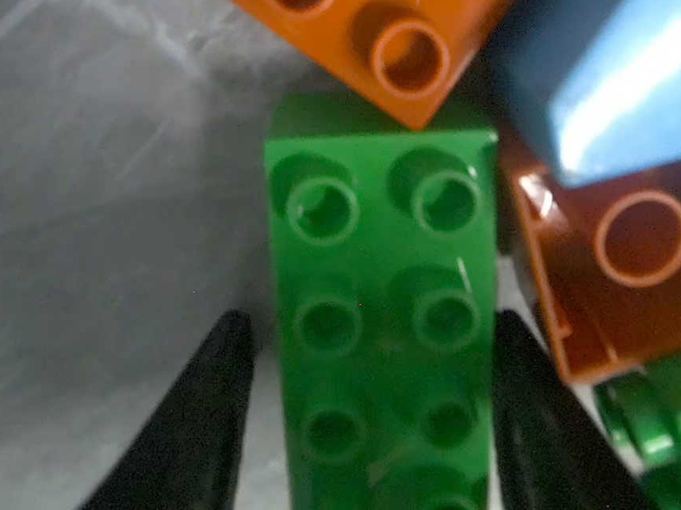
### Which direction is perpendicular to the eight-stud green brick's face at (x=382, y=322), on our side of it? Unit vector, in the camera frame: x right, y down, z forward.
[-0.01, 0.52, -0.85]

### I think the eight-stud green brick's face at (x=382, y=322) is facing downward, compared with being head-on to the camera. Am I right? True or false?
true

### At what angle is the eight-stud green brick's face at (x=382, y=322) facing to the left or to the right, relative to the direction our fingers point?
2° right

